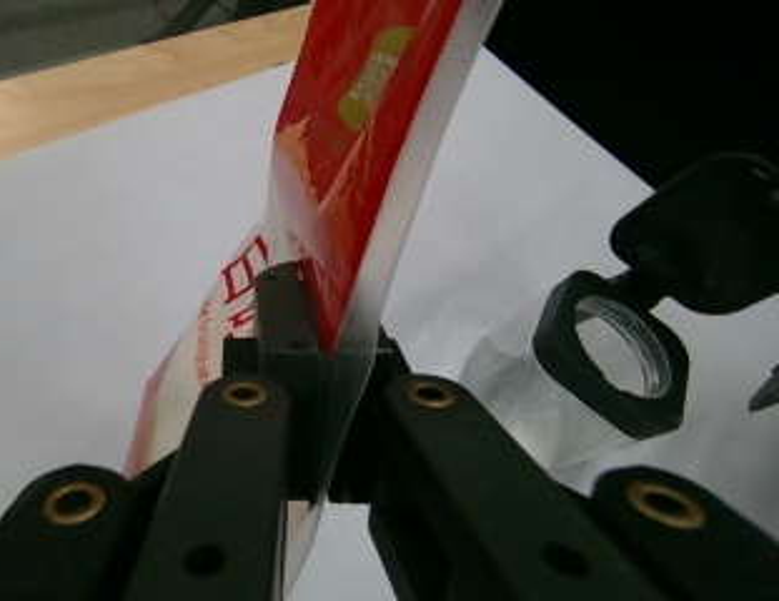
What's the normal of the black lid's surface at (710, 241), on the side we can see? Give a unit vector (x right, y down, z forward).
(-0.42, 0.57, -0.71)
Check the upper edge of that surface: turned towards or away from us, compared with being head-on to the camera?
towards us
